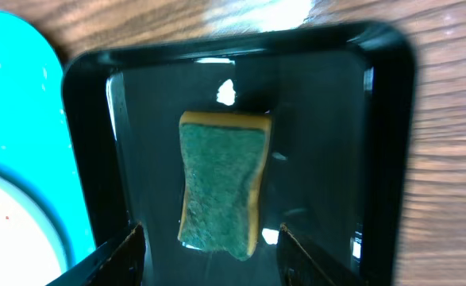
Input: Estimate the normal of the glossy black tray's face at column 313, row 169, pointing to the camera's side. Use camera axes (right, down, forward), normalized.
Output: [-0.09, 0.26, -0.96]
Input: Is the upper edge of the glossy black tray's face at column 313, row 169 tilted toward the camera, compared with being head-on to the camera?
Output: Yep.
